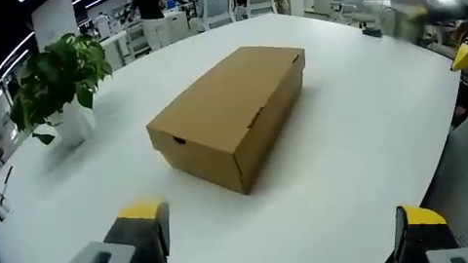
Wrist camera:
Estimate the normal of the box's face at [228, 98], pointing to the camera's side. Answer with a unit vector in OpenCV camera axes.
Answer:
[-0.22, -0.73, -0.65]
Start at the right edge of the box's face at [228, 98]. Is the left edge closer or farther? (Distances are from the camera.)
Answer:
Farther
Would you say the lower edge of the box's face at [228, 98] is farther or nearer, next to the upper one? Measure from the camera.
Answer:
Nearer
